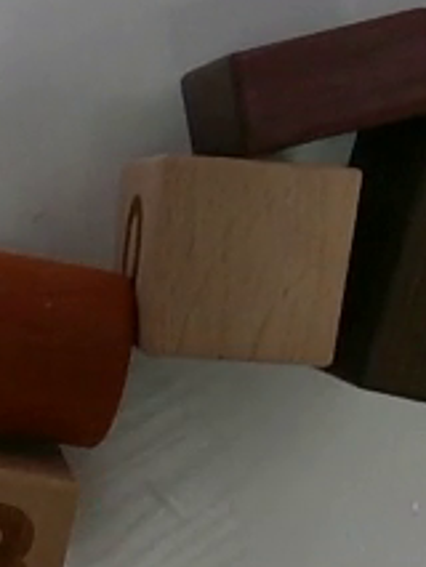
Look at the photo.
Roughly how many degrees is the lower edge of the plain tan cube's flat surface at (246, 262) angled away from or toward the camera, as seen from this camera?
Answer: away by 4 degrees
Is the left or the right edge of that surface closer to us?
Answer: left
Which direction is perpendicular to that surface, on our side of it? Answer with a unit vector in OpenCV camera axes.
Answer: x=0.25, y=0.08, z=-0.96
